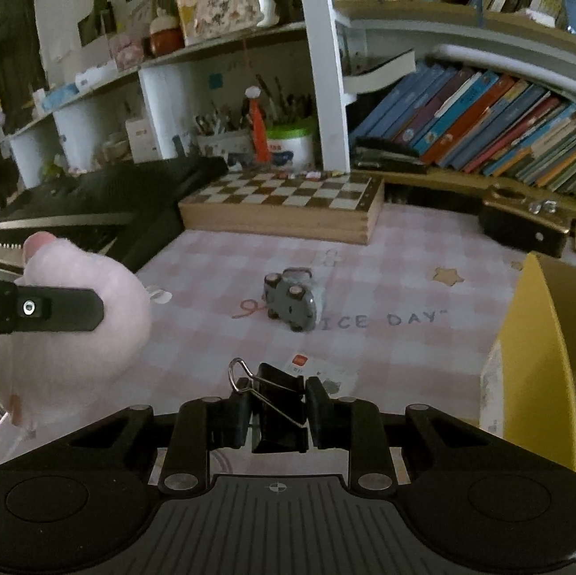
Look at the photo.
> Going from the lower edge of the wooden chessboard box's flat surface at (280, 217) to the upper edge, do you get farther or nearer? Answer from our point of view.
Nearer.
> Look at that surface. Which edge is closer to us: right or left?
Right.
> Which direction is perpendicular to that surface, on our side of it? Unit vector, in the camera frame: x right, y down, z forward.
(-0.38, 0.51, -0.77)
